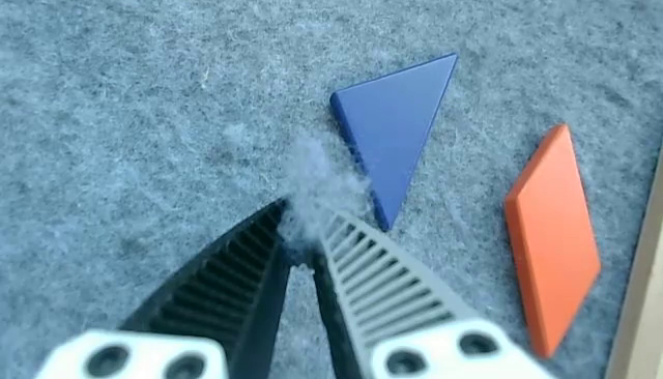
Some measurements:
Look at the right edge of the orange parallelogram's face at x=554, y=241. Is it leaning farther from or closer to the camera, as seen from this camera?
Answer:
farther
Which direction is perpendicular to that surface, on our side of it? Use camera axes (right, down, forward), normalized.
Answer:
[0.17, -0.10, -0.98]
